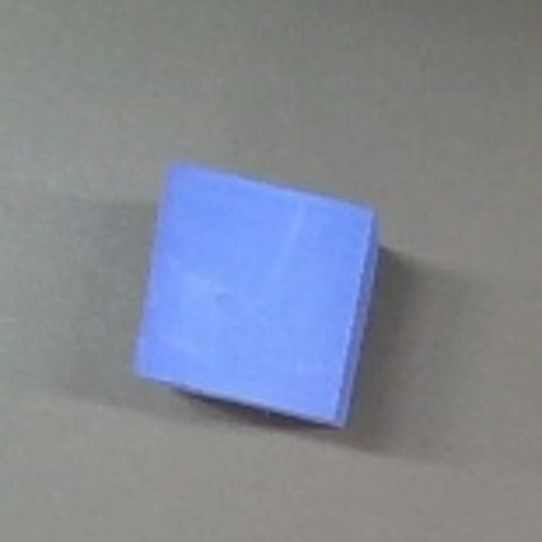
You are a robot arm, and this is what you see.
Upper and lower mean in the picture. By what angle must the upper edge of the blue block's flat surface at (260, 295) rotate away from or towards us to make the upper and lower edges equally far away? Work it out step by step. Normal (right, down, forward): (-0.08, -0.13, -0.99)
Result: Turn it 6° towards us
